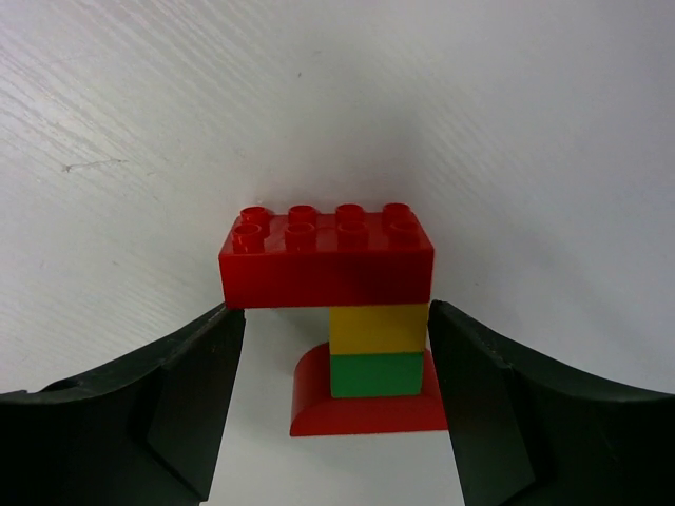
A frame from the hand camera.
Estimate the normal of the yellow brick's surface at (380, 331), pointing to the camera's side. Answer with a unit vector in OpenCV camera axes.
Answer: [-0.06, 0.42, -0.90]
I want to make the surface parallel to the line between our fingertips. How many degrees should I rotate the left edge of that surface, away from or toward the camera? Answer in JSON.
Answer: {"turn": "toward", "degrees": 3}
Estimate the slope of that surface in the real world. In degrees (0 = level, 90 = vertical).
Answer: 6°
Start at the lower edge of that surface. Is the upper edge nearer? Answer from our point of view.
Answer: yes
